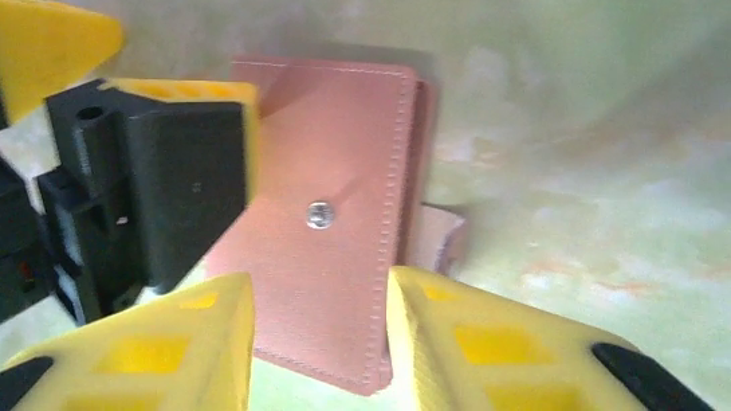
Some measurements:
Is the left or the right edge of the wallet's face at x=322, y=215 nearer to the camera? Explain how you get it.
Normal (right, down, forward): [-0.37, 0.13, -0.92]
Result: right

